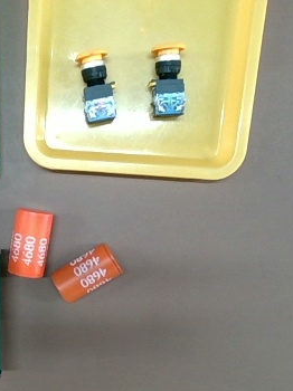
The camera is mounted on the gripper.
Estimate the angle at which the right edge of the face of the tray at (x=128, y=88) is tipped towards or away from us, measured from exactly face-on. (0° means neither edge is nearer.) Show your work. Normal (right, down, forward): [0.15, 0.04, -0.99]
Result: 6° away from us
